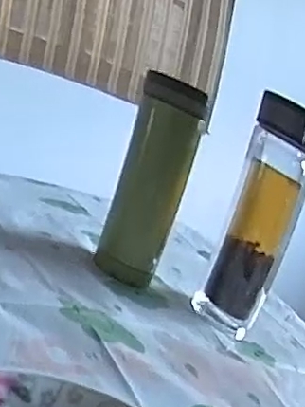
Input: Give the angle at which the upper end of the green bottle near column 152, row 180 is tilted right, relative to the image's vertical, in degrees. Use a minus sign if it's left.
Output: 17
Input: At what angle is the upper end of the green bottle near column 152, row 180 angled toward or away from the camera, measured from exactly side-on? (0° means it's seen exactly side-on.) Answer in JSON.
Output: {"direction": "toward", "degrees": 5}
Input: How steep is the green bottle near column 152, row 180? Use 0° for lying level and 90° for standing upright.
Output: 88°
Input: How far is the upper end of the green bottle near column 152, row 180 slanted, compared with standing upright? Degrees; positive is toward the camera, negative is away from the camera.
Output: -2
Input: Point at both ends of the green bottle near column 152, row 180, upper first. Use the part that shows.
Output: column 178, row 79 and column 118, row 280
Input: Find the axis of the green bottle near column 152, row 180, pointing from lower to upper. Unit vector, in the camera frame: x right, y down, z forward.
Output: (0.37, -0.92, -0.12)
